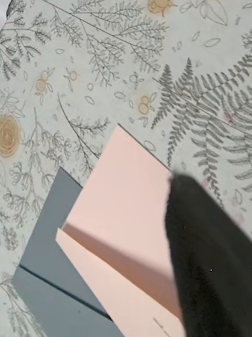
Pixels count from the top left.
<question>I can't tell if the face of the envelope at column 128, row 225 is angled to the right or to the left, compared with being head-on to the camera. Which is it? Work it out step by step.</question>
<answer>Normal (right, down, forward): (-0.49, 0.00, -0.87)
Result: to the left</answer>
